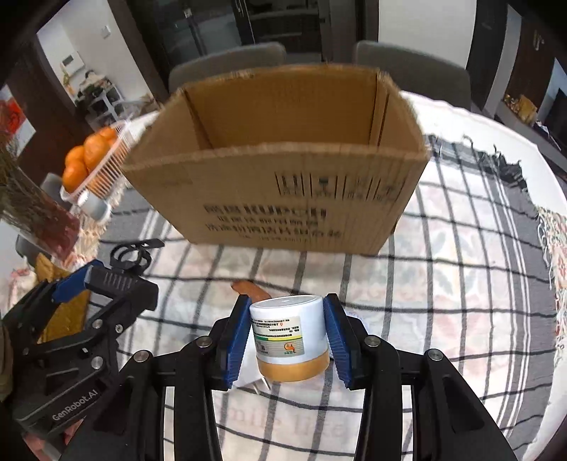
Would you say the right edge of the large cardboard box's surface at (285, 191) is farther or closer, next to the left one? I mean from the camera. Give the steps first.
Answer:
Normal (right, down, forward): x=-0.13, y=0.88, z=-0.45
Result: closer
